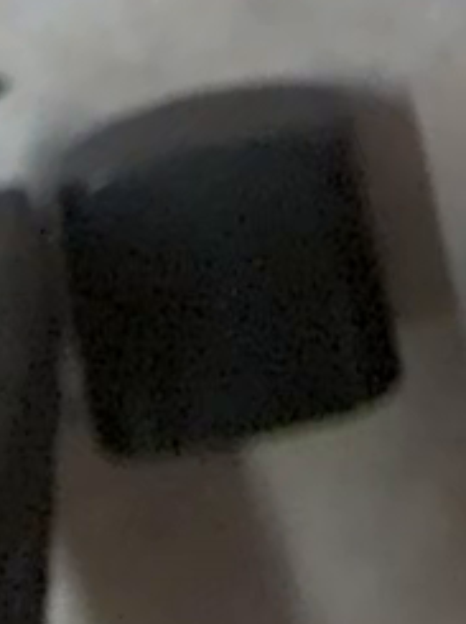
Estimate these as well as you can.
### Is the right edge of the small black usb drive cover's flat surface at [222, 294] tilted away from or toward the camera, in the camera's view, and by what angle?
toward by 3°

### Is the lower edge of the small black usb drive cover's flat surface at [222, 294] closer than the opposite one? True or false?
false

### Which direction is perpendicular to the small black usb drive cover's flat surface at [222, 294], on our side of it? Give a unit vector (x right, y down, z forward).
(-0.04, 0.41, -0.91)

